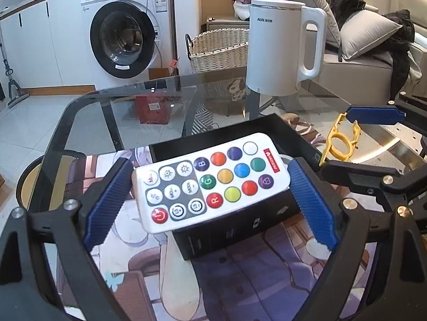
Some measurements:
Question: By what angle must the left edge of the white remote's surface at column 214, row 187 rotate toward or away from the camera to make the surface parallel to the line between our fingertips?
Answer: 0 deg

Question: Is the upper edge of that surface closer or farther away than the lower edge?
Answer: Farther away

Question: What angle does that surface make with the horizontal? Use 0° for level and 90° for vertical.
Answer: 21 deg

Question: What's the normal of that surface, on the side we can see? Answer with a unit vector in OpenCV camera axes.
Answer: [0.03, -0.40, -0.92]

